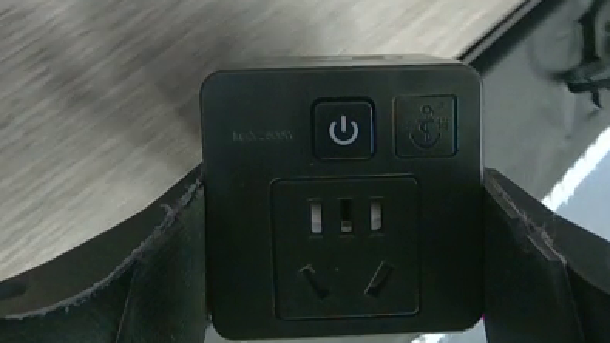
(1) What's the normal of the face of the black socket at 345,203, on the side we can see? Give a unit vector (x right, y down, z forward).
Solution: x=-0.02, y=0.17, z=-0.98
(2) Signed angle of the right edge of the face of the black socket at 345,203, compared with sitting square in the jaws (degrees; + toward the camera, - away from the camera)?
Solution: -3
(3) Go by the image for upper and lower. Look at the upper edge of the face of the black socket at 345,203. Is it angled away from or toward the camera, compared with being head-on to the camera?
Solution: Toward.
